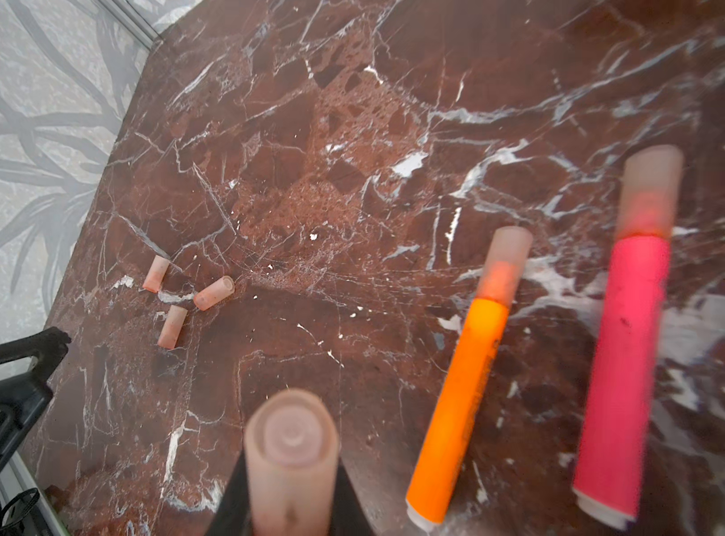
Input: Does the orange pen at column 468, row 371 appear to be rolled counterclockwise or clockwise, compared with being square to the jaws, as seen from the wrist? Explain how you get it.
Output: Ends: upper column 516, row 226; lower column 416, row 525
Axis, lower to upper (right, down, forward): [0.36, -0.92, 0.19]
Fingers: [-0.23, -0.44, 0.87]
Result: CW
